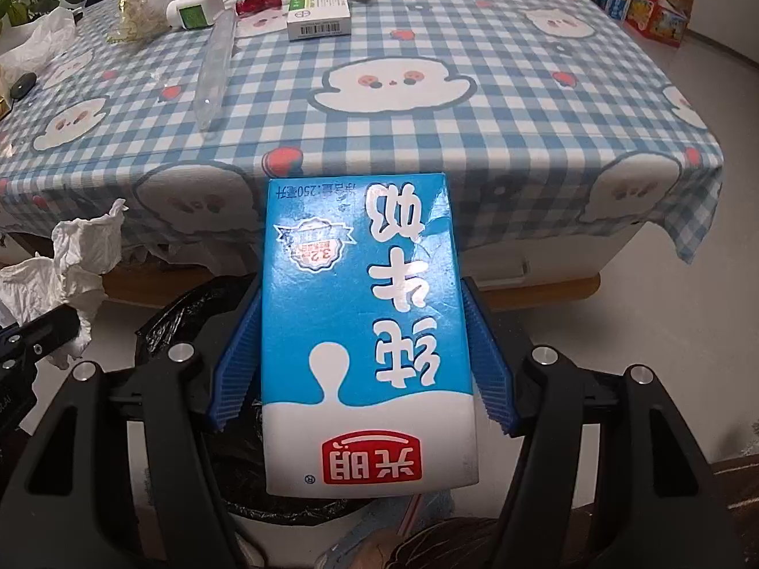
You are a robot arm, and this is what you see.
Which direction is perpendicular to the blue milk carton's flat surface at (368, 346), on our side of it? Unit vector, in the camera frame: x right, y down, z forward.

[0.04, -0.25, -0.97]

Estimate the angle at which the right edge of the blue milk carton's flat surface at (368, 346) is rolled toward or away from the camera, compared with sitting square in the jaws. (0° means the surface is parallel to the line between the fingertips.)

0°

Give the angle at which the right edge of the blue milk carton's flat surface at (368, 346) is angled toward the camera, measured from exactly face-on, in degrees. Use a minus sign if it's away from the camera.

-1

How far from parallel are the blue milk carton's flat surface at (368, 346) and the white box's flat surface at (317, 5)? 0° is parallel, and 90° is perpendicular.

8°

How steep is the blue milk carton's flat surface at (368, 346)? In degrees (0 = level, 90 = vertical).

9°

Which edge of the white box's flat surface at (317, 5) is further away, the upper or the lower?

the upper edge

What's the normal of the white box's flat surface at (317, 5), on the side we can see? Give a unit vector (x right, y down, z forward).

[0.01, -0.37, -0.93]

